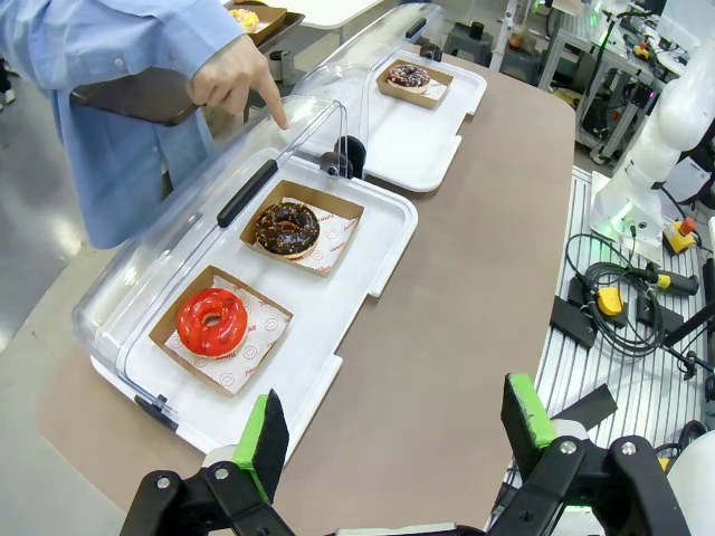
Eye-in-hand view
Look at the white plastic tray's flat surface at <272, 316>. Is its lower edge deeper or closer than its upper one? Closer.
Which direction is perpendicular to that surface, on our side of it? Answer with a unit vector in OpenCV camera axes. (0.09, -0.54, -0.84)
